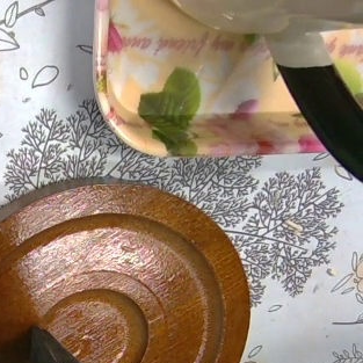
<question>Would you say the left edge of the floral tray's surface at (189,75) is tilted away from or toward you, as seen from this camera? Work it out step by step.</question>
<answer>Normal (right, down, forward): x=0.54, y=0.19, z=-0.82
Result: toward</answer>
